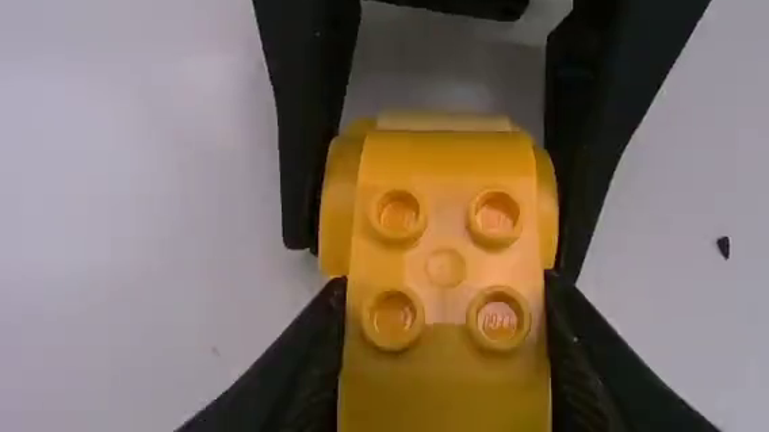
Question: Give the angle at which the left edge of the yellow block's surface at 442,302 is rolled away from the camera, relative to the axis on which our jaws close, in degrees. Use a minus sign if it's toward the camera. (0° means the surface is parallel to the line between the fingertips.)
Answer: 0

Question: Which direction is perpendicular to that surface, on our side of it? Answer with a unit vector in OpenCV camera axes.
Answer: x=-0.11, y=-0.24, z=-0.97

